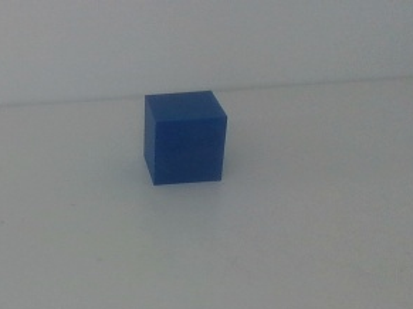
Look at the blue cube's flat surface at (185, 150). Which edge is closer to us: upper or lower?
Upper.

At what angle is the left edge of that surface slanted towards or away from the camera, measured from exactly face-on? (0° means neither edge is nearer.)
Towards by 12 degrees.

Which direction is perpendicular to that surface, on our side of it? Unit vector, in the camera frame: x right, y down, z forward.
(0.20, 0.57, -0.80)

